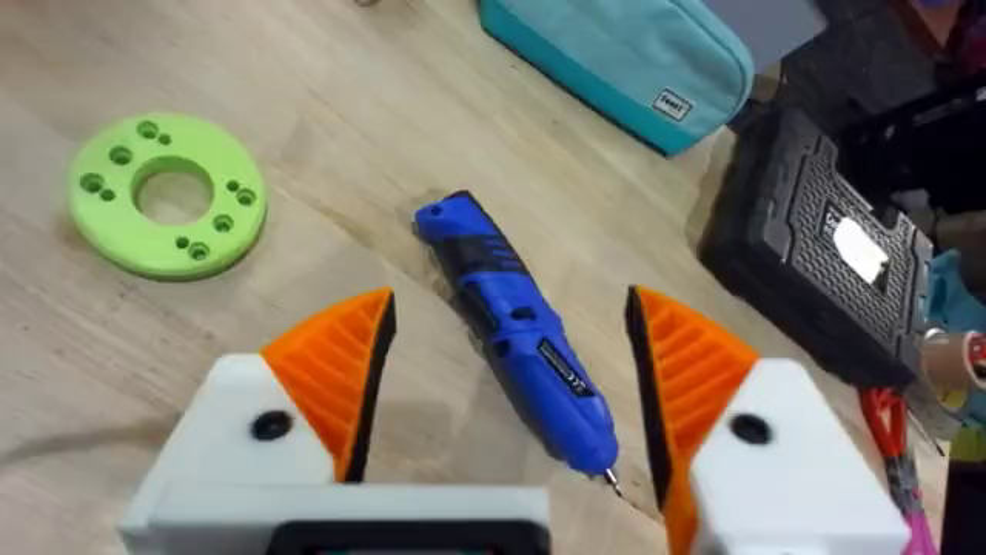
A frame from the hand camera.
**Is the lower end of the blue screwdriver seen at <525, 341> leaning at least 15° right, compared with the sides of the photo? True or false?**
True.

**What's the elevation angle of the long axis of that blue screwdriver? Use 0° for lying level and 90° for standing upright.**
6°.

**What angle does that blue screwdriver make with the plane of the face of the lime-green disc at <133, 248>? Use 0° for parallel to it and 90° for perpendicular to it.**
6°.

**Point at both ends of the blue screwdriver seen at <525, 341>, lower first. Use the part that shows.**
<622, 494> and <436, 199>

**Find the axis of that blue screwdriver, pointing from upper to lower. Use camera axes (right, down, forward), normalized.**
x=0.53, y=0.84, z=-0.04

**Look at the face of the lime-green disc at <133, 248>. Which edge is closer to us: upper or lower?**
Lower.

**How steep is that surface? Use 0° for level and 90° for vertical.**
0°.

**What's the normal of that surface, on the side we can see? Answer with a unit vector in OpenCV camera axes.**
x=0.44, y=-0.20, z=-0.87

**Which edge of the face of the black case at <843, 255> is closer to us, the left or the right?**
Left.

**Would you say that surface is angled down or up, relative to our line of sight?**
Up.

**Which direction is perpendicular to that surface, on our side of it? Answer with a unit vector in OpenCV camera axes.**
x=0.44, y=-0.20, z=-0.88

